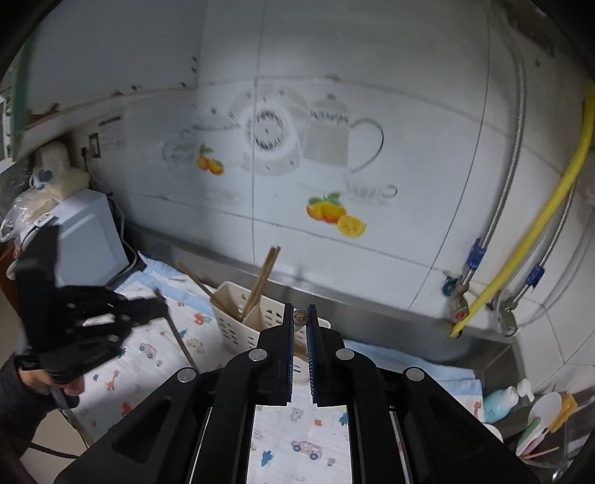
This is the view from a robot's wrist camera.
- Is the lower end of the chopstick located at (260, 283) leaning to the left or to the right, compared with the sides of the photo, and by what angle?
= Left by 24 degrees.
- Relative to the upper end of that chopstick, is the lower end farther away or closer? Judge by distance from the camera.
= Farther away.
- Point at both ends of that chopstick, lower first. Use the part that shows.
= (243, 321) and (277, 245)
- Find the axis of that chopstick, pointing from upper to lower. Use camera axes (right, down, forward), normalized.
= [-0.43, 0.84, 0.33]
